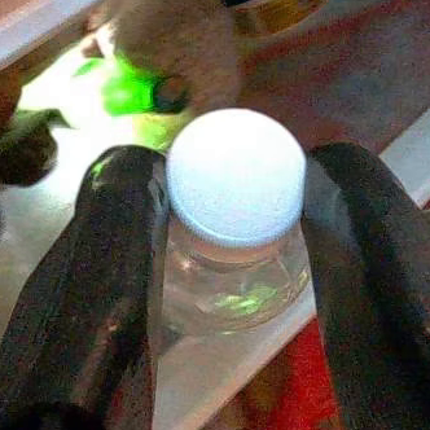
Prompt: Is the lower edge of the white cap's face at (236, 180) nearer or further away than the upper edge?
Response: nearer

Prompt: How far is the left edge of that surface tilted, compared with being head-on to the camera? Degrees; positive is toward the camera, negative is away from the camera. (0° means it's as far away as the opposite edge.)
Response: 4

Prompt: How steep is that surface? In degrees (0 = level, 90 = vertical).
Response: 44 degrees

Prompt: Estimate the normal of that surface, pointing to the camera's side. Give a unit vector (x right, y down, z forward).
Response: [0.03, -0.29, -0.96]

